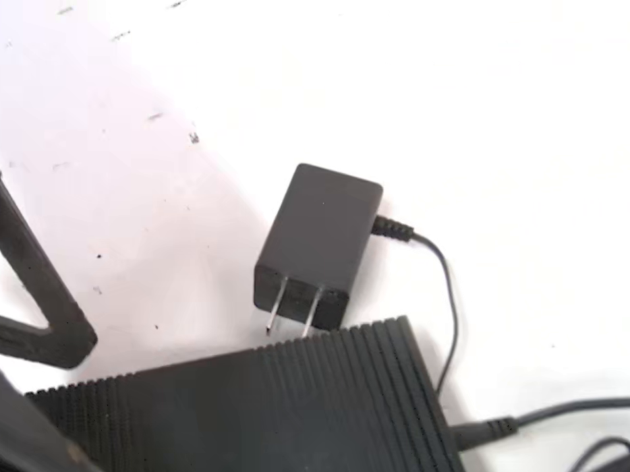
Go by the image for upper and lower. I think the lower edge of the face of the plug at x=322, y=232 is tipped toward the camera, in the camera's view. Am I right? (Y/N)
Y
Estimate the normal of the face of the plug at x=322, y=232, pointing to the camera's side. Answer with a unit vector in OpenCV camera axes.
[0.09, -0.67, -0.74]
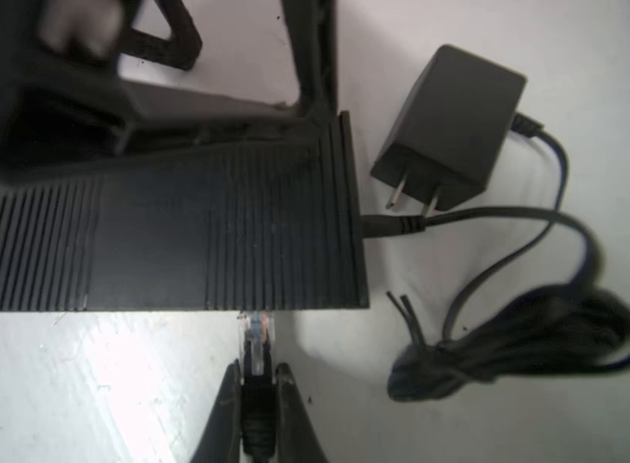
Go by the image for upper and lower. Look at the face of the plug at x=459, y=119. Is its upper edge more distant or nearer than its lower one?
More distant.
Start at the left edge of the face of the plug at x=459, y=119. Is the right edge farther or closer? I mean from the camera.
Farther.
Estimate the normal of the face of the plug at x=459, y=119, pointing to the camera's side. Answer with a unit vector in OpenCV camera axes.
[0.16, -0.25, -0.95]
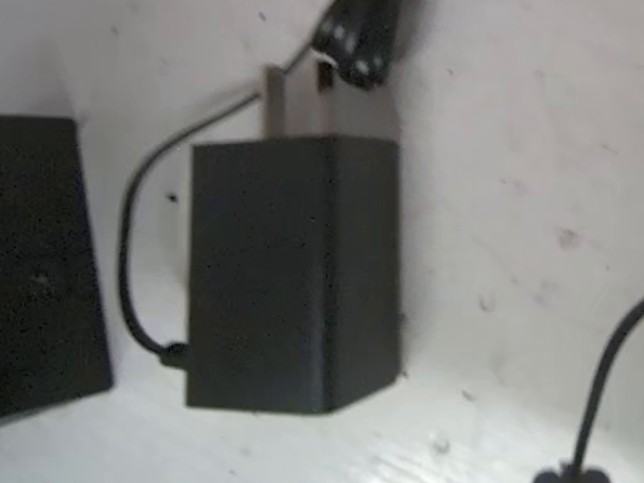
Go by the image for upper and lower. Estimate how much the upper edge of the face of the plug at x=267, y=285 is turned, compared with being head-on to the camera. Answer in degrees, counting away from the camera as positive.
-7
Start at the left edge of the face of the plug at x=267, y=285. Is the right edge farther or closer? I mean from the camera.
Closer.
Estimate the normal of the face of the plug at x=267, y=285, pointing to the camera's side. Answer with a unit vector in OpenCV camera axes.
[-0.59, 0.06, -0.81]
